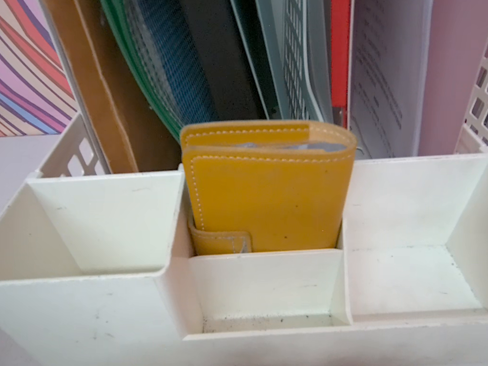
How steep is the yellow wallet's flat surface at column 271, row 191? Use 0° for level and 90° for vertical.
86 degrees

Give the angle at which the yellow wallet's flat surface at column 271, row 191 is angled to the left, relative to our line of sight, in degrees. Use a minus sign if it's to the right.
2

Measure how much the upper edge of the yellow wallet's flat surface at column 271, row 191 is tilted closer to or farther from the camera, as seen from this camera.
closer by 34 degrees

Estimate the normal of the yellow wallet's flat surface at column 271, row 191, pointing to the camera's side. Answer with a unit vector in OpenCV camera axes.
[-0.09, 0.54, -0.84]

